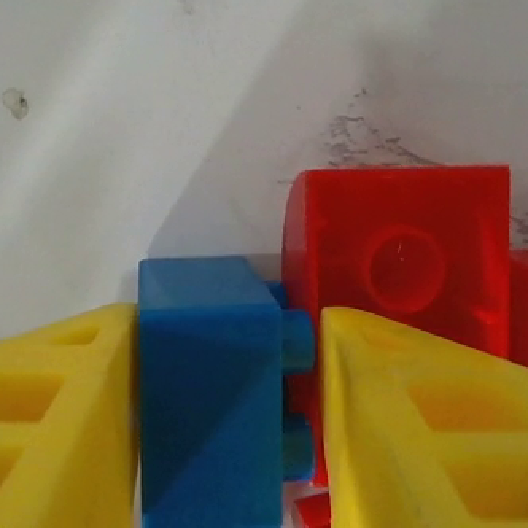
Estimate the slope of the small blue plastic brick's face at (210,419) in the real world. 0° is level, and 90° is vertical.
1°

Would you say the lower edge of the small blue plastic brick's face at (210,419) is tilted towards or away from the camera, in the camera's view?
Away from the camera

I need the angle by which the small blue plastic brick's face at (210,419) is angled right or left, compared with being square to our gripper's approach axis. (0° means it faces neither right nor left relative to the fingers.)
Right by 10°

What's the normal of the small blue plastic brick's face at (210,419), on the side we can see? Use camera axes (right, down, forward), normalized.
x=0.19, y=0.21, z=-0.96

